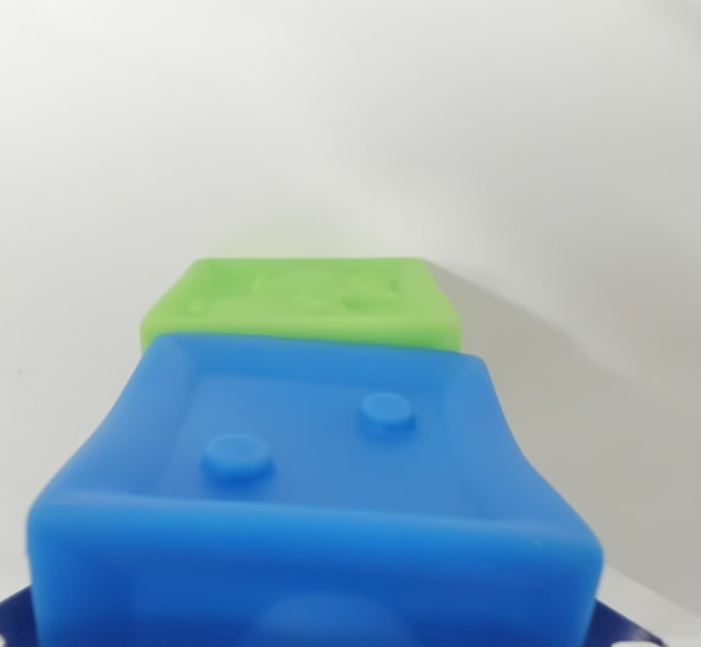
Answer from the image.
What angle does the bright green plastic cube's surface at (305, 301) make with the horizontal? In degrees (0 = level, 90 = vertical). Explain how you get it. Normal (right, down, forward): x=0.02, y=-0.95, z=-0.32
Up: x=0.03, y=0.28, z=-0.96
Result: 88 deg
